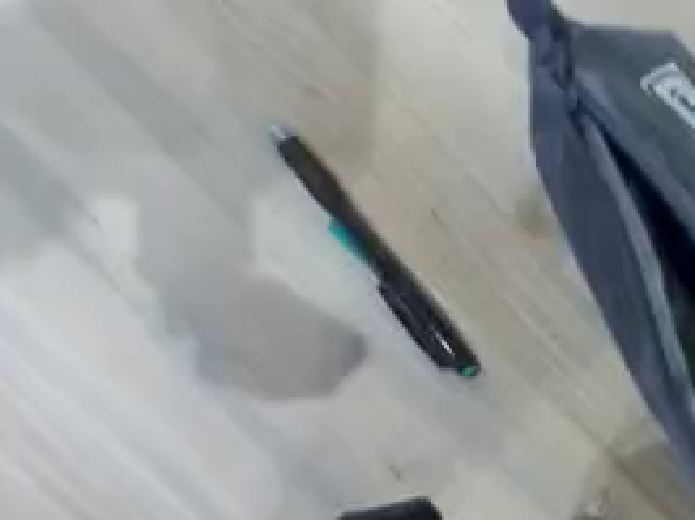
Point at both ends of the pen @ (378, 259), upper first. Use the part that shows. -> (276, 126) and (470, 379)
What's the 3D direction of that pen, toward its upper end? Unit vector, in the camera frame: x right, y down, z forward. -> (-0.56, -0.76, 0.32)
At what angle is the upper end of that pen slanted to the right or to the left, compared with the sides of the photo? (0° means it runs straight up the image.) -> 37° left
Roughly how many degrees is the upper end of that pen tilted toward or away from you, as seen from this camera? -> 18° away
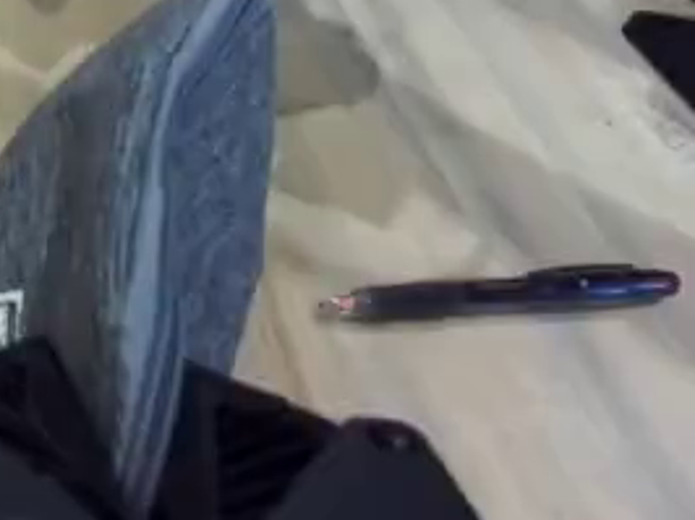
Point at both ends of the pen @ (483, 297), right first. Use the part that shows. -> (678, 281) and (320, 309)
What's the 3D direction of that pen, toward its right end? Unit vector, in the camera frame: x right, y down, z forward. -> (0.76, -0.05, 0.65)
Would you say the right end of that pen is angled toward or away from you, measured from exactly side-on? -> away
